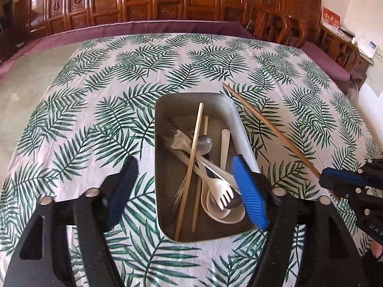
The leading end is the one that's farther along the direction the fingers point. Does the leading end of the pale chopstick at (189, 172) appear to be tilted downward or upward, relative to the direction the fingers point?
Up.

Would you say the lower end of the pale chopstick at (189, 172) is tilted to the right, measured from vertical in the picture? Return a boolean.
False

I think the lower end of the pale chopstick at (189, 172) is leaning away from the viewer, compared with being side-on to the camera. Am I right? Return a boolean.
False

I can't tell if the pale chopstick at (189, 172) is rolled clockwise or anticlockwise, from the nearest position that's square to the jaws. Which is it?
Clockwise.

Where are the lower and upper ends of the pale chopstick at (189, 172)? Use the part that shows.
(175, 240) and (201, 102)

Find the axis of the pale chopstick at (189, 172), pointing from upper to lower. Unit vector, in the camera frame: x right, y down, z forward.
(-0.17, 0.94, -0.29)

